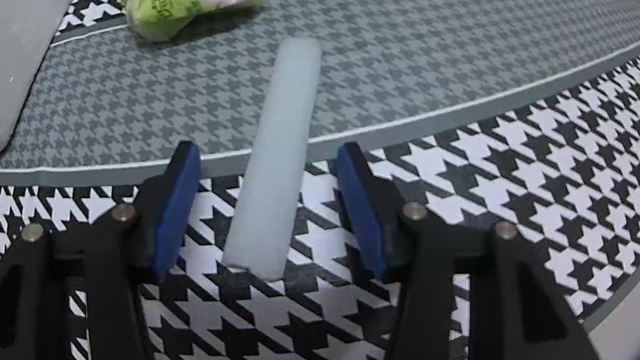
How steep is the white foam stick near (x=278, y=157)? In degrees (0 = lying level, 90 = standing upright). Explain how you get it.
Ends: upper (x=303, y=36); lower (x=249, y=277)
Axis, lower to upper (right, down, forward): x=0.15, y=-0.94, z=0.30
Up: x=0.00, y=-0.33, z=-0.94
Result: 2°.
